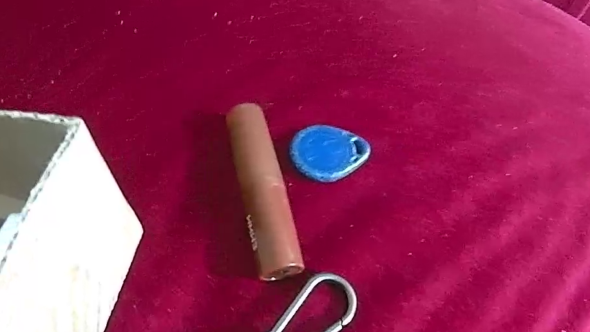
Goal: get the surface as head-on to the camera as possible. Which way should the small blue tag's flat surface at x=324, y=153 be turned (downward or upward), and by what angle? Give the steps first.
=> Normal (right, down, forward): x=0.04, y=-0.49, z=-0.87
Result: Turn it downward by 32 degrees
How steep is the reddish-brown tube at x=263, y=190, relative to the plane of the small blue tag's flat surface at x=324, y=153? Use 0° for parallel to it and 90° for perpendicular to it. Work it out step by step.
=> Ends: upper x=244, y=103; lower x=281, y=278
Axis, lower to upper (right, down, forward): x=-0.21, y=-0.84, z=0.50
Other normal: x=0.04, y=-0.49, z=-0.87
Result: 1 degree
